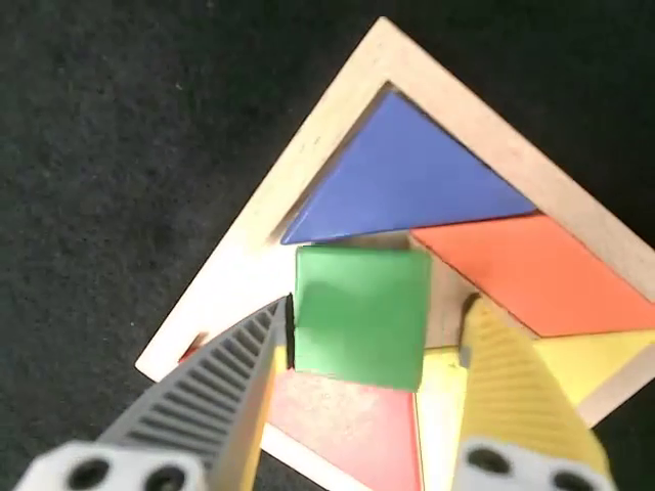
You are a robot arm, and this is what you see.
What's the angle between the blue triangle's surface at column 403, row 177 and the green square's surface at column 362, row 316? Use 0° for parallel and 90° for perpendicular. 10 degrees.
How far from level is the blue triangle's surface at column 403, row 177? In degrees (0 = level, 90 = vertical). 3 degrees.
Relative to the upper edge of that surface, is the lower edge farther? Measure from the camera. Yes.
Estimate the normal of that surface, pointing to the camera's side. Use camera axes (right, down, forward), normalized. (-0.08, 0.33, -0.94)
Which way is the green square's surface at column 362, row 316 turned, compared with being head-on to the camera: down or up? Down.
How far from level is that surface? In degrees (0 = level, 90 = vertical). 7 degrees.
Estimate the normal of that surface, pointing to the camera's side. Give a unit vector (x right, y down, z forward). (-0.14, 0.18, -0.97)
